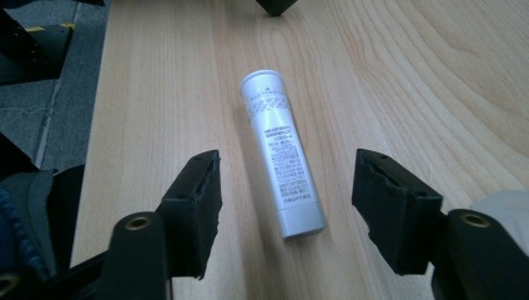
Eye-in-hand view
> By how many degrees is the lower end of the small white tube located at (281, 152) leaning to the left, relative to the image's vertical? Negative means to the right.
-16
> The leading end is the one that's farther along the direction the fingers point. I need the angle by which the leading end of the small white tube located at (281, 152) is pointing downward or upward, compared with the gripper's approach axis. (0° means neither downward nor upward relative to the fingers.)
47 degrees up
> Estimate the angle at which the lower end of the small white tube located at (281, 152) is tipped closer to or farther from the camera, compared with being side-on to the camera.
26 degrees closer
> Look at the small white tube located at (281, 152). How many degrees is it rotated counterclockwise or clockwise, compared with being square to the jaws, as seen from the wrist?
18 degrees CCW
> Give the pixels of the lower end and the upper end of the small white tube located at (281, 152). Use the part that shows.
(305, 236) and (257, 71)
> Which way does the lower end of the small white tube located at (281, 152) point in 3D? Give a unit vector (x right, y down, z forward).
[0.23, 0.88, -0.42]
